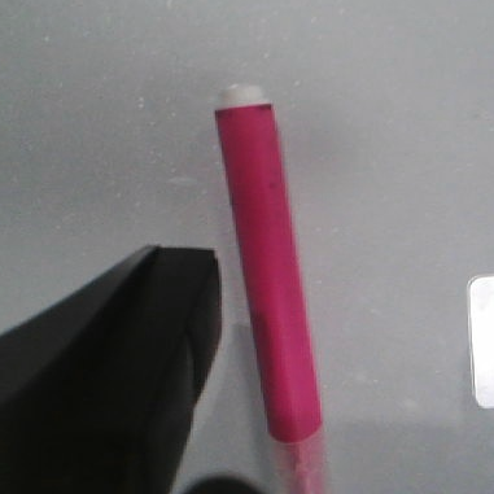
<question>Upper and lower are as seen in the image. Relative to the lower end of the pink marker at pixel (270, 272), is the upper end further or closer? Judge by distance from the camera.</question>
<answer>closer</answer>
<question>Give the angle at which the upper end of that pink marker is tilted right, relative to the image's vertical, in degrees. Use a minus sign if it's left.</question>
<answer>-9</answer>
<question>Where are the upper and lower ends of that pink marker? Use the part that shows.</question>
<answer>(240, 85) and (303, 479)</answer>
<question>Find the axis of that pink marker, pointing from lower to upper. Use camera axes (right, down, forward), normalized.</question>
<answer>x=-0.17, y=-0.97, z=-0.17</answer>
